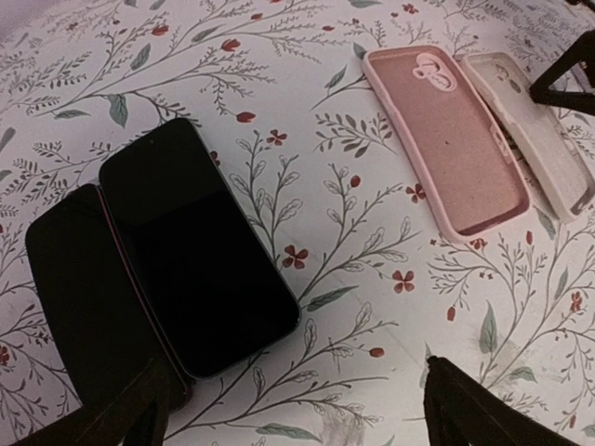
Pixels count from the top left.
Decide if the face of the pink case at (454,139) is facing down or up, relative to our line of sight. up
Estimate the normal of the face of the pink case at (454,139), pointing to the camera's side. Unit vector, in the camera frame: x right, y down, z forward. x=0.00, y=-0.28, z=-0.96
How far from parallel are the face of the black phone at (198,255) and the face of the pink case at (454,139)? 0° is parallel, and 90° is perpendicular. 1 degree
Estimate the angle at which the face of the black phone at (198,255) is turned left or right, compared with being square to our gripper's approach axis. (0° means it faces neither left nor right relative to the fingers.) 2 degrees right
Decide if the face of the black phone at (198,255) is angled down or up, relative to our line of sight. up
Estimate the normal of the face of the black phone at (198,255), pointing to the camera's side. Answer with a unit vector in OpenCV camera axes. x=0.02, y=-0.27, z=-0.96
